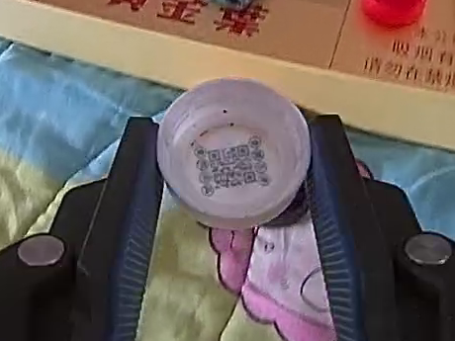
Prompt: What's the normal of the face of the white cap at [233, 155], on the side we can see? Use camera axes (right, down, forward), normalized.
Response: x=-0.03, y=-0.25, z=-0.97

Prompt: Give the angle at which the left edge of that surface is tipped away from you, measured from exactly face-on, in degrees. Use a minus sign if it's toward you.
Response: 1

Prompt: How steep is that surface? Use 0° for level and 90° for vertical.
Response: 16 deg

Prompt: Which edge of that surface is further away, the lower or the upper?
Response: upper

